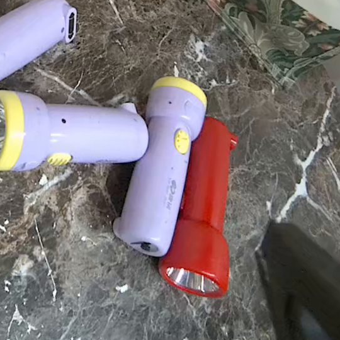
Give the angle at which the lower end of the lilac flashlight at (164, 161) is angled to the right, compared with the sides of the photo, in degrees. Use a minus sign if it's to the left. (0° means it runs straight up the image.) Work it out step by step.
Ends: lower (141, 252); upper (184, 79)
Result: -14

